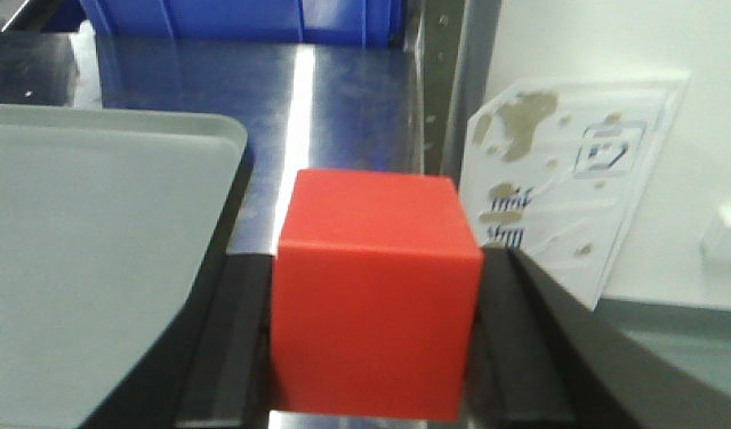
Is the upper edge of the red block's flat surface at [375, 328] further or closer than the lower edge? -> Closer
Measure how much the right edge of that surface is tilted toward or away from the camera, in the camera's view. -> Away by 3°
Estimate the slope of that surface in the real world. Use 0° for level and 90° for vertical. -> 70°
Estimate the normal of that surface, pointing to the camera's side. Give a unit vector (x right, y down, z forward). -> x=0.03, y=0.46, z=-0.89
